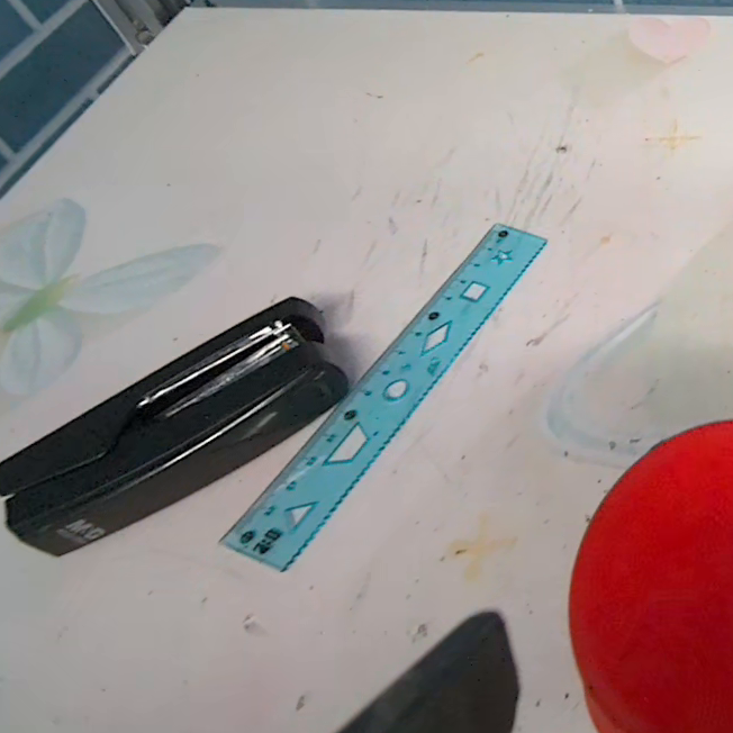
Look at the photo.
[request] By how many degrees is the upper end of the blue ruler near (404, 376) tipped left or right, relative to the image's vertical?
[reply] Right by 40 degrees
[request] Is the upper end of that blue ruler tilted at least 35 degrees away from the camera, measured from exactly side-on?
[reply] Nope
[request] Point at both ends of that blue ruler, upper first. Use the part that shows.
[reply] (528, 228) and (252, 560)
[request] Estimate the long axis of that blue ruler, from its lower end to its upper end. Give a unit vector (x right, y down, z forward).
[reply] [0.60, -0.77, 0.23]
